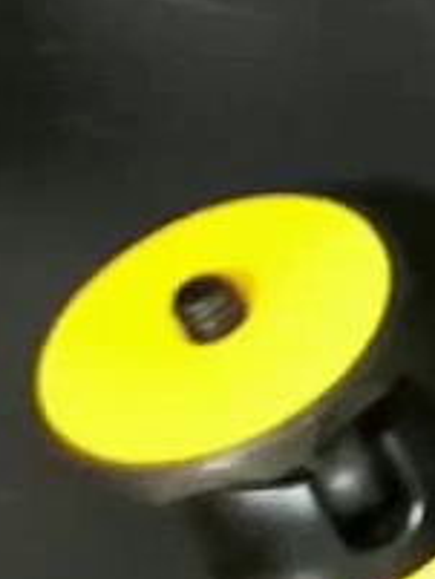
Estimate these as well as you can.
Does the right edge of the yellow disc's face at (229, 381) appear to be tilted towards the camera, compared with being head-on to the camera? Yes.
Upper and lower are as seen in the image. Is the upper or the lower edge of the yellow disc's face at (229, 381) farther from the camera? Upper.
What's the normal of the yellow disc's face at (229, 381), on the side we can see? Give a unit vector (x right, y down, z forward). [-0.38, -0.61, -0.69]
